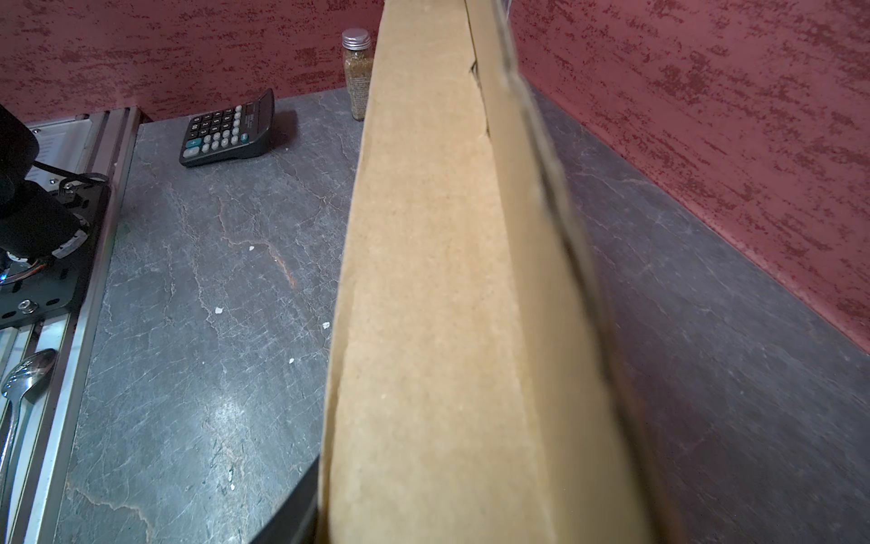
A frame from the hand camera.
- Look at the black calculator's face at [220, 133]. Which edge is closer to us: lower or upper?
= the lower edge
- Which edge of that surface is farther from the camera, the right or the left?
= the left edge
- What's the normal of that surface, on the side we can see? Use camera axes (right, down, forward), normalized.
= x=-0.09, y=-0.53, z=-0.84
